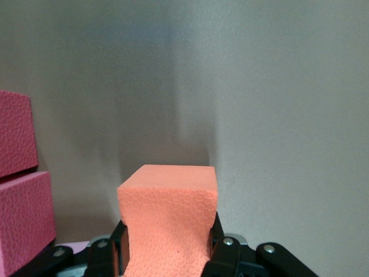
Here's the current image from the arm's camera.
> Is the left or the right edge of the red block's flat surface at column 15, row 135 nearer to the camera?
left
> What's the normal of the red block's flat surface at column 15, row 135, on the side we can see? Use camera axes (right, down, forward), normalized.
x=0.99, y=-0.10, z=0.03
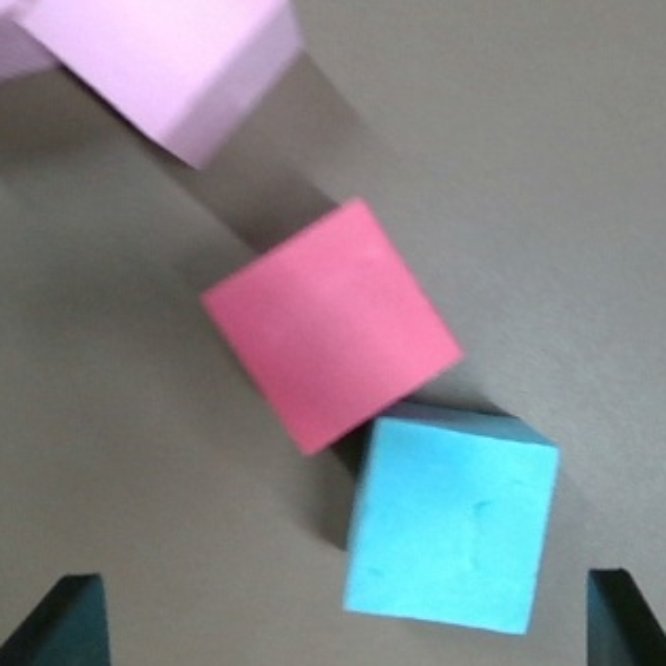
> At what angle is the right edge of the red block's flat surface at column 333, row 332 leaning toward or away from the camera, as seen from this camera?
toward by 1 degree
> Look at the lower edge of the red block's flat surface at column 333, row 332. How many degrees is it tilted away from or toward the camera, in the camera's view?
away by 4 degrees
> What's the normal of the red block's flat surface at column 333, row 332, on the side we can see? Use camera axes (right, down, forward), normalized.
x=-0.02, y=0.06, z=-1.00
